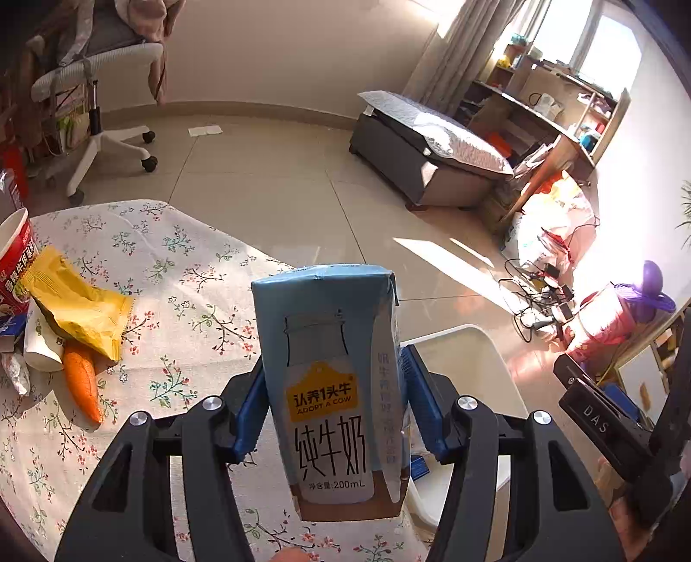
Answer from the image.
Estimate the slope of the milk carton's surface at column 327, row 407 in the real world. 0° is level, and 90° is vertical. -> 30°.
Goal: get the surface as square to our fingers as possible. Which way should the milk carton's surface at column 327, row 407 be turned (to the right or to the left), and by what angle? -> Turn it 1° to the right.
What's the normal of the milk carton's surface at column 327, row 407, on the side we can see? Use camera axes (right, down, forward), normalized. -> [0.01, -0.27, -0.96]
